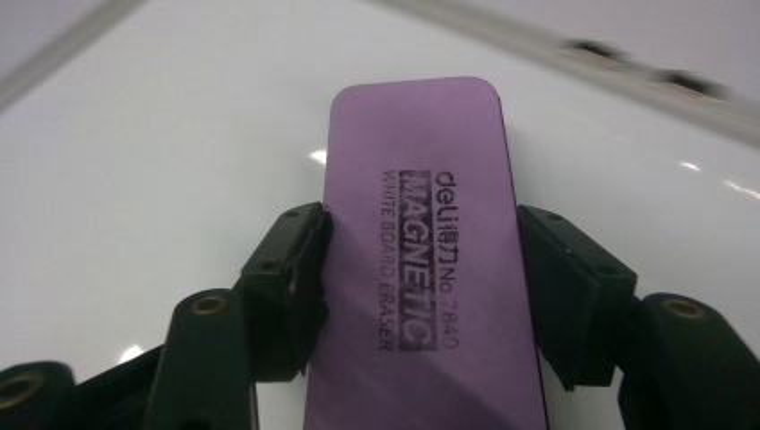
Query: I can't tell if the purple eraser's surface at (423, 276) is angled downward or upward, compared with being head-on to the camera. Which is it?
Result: Up
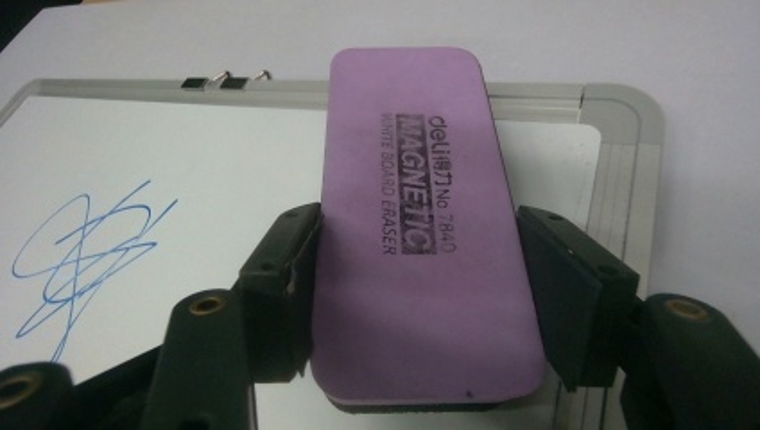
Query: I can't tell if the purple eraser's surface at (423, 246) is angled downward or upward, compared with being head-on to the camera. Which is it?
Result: Up
